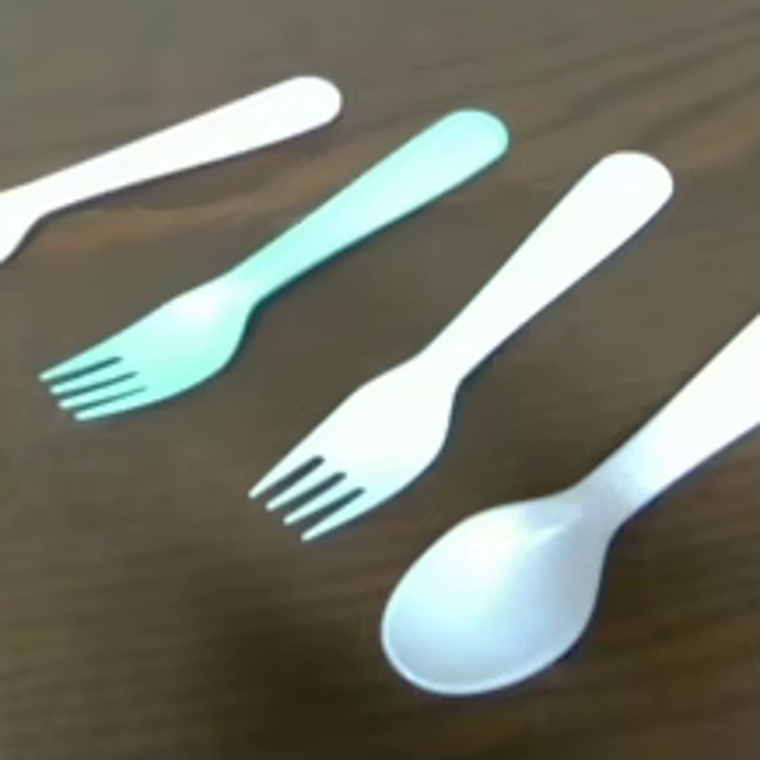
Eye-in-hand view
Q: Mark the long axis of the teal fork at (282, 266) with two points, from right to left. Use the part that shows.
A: (496, 115) and (68, 417)
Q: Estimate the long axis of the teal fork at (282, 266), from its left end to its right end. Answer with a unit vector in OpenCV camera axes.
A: x=0.70, y=-0.56, z=0.44
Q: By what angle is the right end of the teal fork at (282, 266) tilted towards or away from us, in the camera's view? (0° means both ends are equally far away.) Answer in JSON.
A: {"direction": "away", "degrees": 27}
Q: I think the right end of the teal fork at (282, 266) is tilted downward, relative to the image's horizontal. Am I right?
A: No.
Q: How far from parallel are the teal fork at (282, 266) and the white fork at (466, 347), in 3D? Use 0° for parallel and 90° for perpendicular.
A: 6 degrees.
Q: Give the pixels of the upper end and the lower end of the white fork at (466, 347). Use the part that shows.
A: (648, 157) and (286, 534)
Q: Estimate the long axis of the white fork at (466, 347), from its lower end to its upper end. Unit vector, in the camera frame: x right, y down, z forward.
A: x=0.62, y=-0.62, z=0.48
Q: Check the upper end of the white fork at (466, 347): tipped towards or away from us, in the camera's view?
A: Away.
